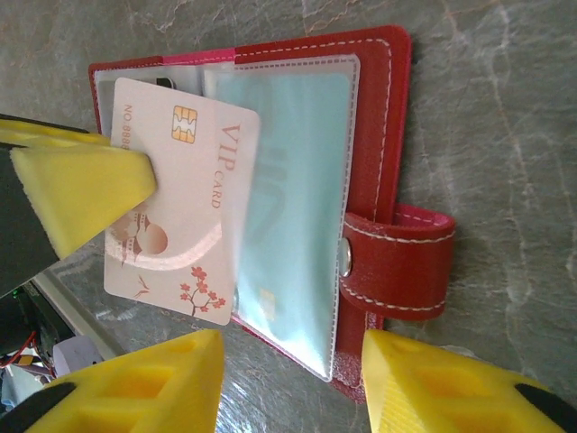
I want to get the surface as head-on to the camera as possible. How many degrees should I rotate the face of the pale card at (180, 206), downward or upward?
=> turn it up by 17°
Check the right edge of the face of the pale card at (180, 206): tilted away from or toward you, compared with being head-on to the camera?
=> toward
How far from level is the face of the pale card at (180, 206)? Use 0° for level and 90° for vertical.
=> 27°
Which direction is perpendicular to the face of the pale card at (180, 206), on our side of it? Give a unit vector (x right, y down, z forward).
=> x=-0.23, y=0.28, z=-0.93
